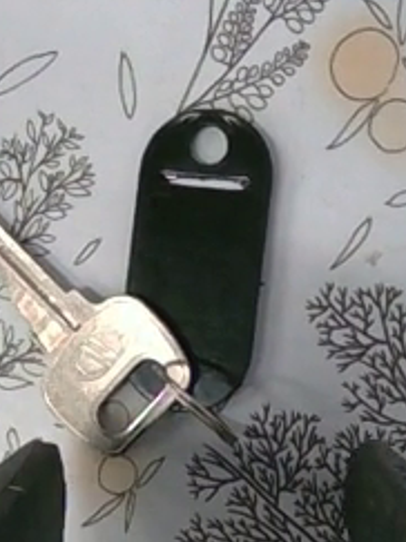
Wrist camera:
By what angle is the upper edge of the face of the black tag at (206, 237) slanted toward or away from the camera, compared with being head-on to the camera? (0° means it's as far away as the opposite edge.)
7 degrees away

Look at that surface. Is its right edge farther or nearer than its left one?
nearer

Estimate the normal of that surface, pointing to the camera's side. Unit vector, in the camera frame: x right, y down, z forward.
x=-0.16, y=-0.09, z=-0.98

